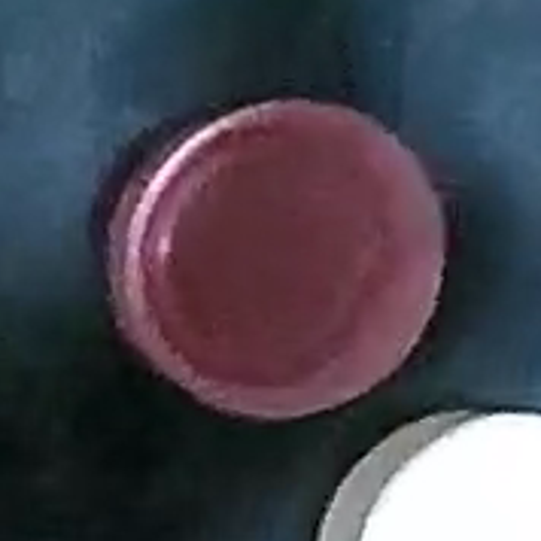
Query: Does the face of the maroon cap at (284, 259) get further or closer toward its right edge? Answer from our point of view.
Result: Further.
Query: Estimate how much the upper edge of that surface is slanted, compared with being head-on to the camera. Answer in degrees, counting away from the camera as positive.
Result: -6
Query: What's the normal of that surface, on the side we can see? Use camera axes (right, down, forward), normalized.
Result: [0.30, 0.10, -0.95]
